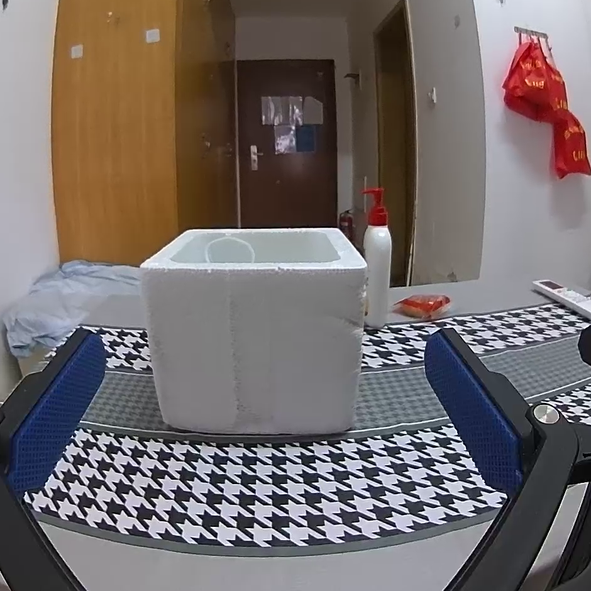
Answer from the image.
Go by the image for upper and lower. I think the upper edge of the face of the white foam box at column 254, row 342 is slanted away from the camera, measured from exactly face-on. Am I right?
Nope.

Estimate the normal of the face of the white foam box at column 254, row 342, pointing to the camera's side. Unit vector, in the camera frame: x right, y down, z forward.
[0.04, 0.34, -0.94]

